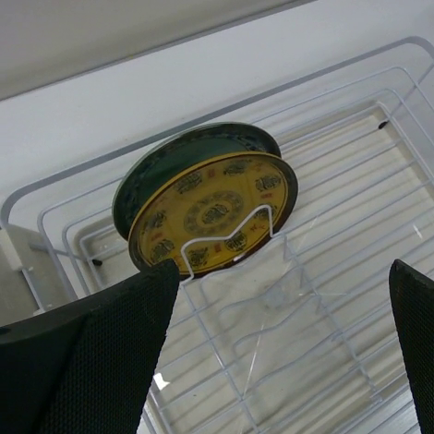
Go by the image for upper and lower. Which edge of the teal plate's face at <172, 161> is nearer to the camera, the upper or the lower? The upper edge
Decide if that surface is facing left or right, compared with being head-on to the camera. Right
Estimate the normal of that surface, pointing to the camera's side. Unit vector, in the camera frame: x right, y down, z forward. (0.32, 0.53, -0.79)
